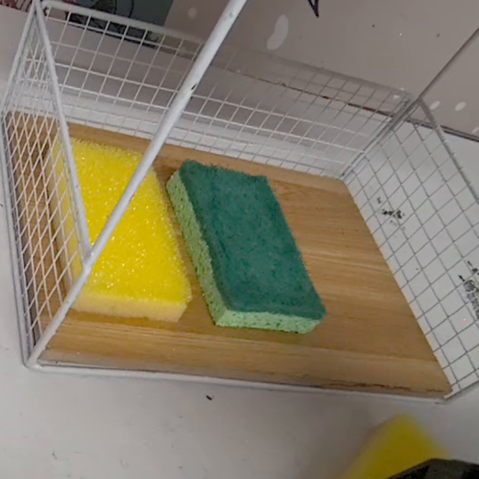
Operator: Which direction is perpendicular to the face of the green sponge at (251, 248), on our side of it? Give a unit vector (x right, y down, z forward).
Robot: [0.52, -0.67, -0.53]
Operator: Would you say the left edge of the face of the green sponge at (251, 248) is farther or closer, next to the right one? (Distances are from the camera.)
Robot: closer
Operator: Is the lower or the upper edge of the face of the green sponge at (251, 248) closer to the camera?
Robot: the lower edge
